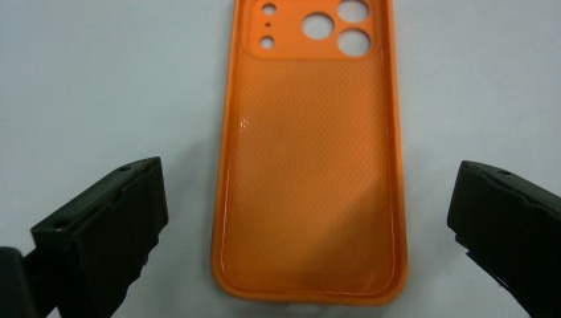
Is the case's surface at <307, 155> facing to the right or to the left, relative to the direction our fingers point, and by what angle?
left by 2°
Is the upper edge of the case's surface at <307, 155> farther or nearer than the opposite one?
farther
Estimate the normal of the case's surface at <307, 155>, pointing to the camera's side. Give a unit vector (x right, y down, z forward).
x=-0.03, y=-0.25, z=-0.97
